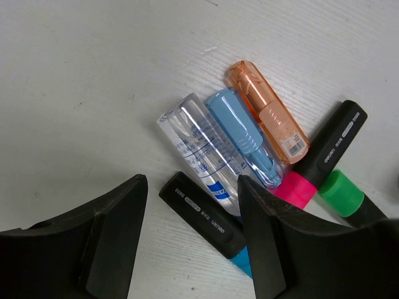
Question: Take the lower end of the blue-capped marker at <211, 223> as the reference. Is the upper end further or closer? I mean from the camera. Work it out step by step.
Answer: Ends: upper <169, 180>; lower <258, 270>
Axis, lower to upper (right, down, forward): [-0.68, -0.72, -0.13]
Result: Closer

